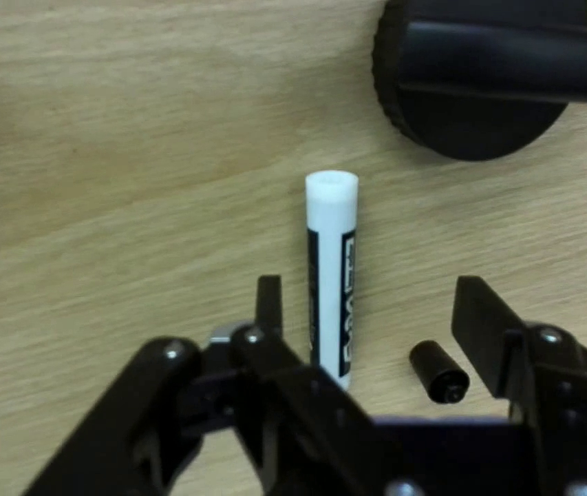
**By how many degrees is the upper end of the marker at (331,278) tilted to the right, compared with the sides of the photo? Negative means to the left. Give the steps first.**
Ends: upper (332,170); lower (329,389)
Result: 1

